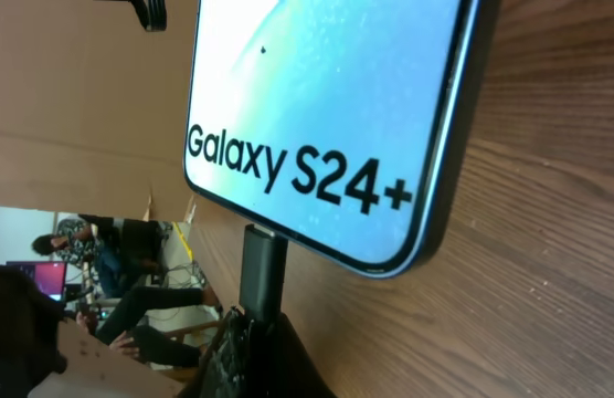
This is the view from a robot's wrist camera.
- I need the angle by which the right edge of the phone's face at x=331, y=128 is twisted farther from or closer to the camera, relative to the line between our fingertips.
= 49 deg closer
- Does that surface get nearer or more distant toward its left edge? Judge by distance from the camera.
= More distant
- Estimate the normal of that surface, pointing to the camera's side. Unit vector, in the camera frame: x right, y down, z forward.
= x=-0.68, y=0.00, z=-0.74
